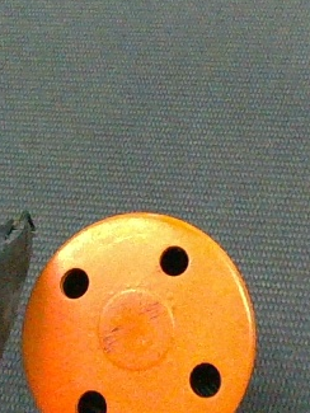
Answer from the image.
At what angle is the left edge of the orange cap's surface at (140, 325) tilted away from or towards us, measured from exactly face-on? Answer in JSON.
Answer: {"direction": "away", "degrees": 7}
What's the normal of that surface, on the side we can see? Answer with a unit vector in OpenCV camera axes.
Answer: x=-0.10, y=-0.28, z=-0.95
